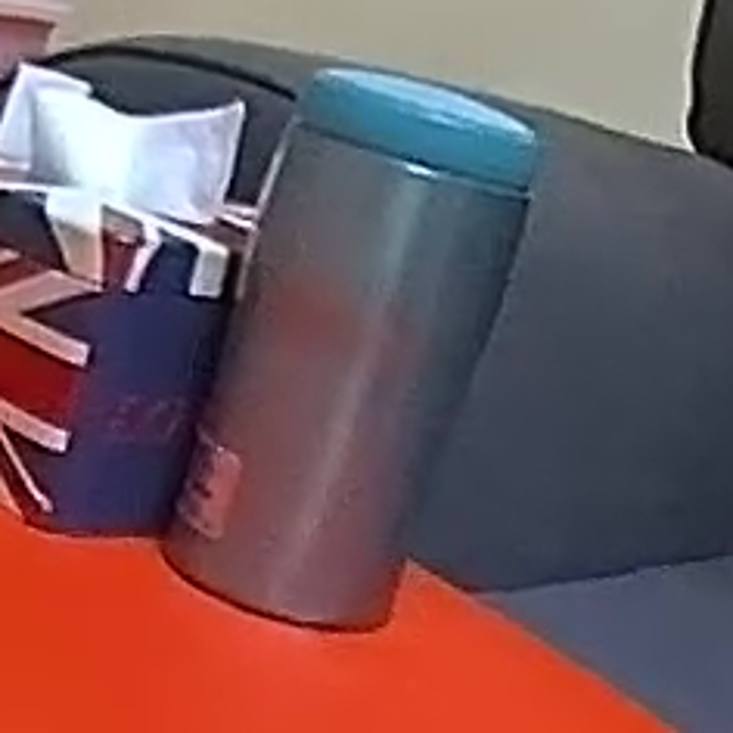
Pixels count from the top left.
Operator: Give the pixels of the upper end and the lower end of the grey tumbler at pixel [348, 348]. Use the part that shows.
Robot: [431, 84] and [265, 618]
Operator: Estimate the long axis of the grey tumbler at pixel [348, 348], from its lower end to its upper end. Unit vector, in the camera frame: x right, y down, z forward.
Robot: x=0.29, y=-0.94, z=-0.18
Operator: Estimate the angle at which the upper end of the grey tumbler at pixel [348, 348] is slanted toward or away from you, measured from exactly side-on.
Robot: toward by 10°
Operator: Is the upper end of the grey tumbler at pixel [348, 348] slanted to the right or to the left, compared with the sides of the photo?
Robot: right
